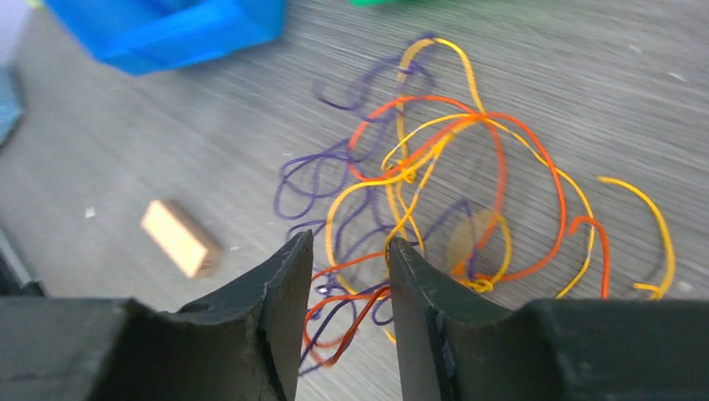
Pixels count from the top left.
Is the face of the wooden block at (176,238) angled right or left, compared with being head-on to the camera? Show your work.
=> Normal (right, down, forward): [-0.44, -0.15, -0.88]
Result: left
